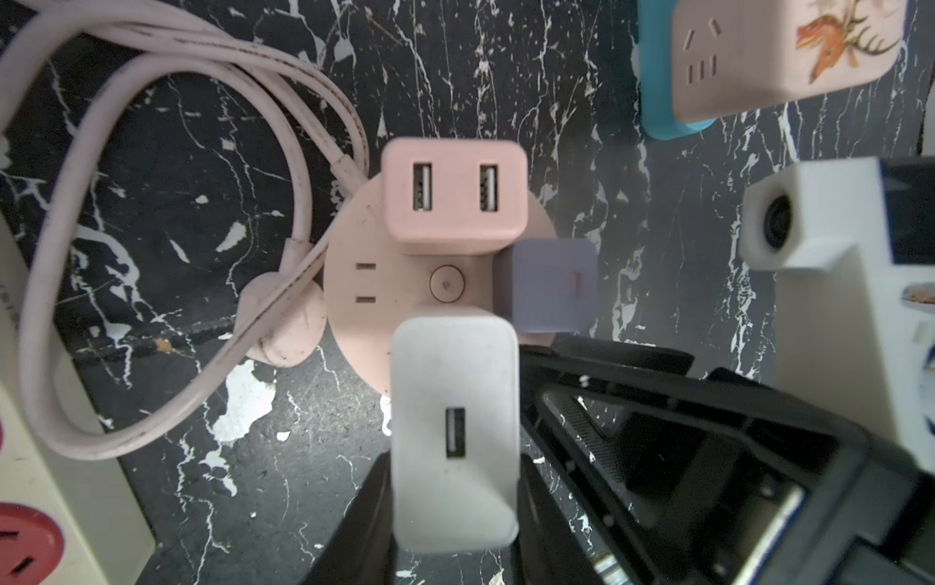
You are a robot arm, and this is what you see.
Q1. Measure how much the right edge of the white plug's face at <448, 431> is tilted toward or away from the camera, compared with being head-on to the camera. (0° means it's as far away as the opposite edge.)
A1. away from the camera by 2°

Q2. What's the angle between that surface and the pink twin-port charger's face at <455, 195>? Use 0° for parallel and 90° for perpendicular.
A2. 2°

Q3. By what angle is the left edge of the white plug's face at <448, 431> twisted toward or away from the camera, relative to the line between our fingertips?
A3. toward the camera by 3°

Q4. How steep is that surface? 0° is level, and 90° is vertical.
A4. 22°

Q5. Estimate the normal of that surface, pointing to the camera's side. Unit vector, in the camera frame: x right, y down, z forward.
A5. (0.09, -0.01, -1.00)

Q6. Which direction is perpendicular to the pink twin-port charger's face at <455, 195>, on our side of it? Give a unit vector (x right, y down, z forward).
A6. (0.07, 0.01, -1.00)

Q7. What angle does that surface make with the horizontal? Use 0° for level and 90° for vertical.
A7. 22°

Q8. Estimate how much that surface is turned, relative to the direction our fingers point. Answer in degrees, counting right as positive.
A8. 2

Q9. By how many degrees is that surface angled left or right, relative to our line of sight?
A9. right by 2°

